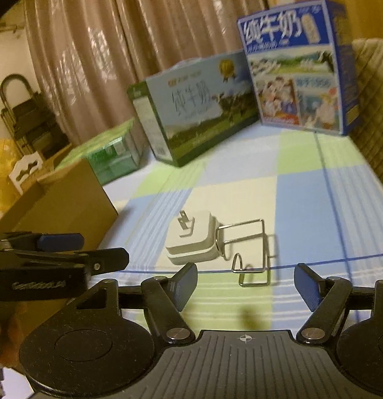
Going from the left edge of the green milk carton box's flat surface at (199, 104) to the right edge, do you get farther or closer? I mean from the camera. Farther
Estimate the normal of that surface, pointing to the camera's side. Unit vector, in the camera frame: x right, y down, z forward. [0.55, 0.27, -0.79]
